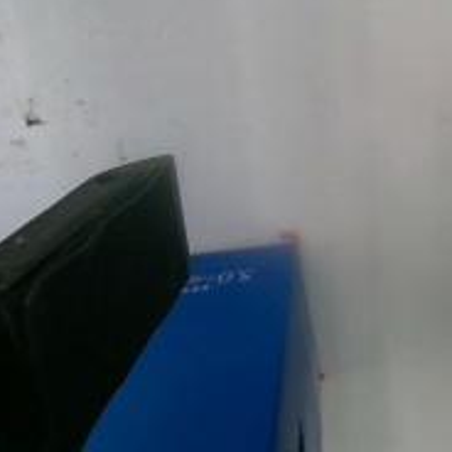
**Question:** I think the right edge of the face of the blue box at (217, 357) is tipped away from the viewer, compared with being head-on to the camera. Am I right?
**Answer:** no

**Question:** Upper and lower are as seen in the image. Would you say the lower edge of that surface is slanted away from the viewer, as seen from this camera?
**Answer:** no

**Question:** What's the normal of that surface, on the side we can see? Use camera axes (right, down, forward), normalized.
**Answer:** (-0.20, -0.87, -0.46)

